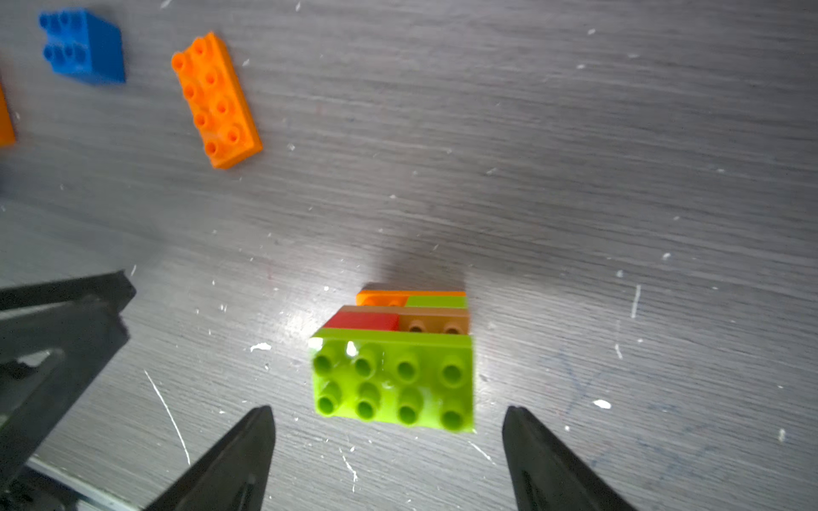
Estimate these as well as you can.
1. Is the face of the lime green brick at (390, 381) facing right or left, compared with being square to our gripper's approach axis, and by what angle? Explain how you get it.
Normal (right, down, forward): x=-0.17, y=0.10, z=-0.98
Fingers: x=-0.03, y=-0.44, z=0.90
Result: 13 degrees left
